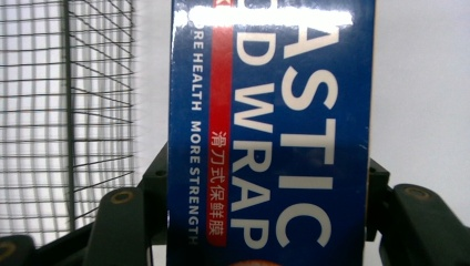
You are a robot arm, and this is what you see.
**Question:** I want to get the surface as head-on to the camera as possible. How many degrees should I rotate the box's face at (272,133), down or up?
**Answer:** turn it up by 3 degrees

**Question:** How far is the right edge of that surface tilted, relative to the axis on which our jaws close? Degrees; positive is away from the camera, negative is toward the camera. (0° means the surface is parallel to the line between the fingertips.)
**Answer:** -2

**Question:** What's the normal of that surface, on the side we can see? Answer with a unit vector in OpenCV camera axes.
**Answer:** (-0.02, 0.04, -1.00)

